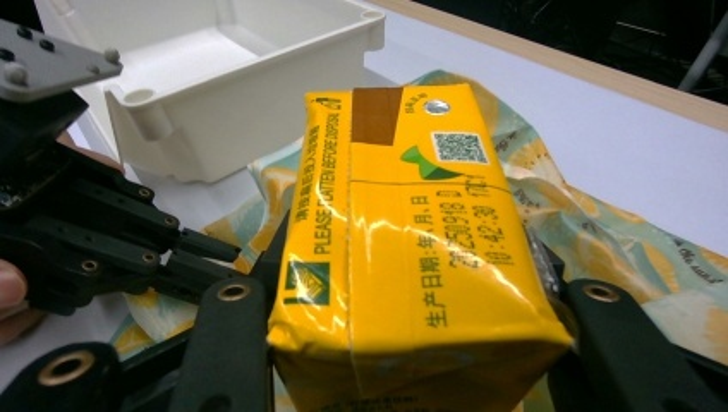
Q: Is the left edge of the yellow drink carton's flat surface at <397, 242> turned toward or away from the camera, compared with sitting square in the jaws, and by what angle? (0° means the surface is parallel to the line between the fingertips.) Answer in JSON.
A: {"direction": "away", "degrees": 3}
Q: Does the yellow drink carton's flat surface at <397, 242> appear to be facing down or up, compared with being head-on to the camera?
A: up
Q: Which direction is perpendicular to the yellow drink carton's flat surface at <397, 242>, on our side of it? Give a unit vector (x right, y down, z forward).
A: (-0.04, -0.62, -0.78)
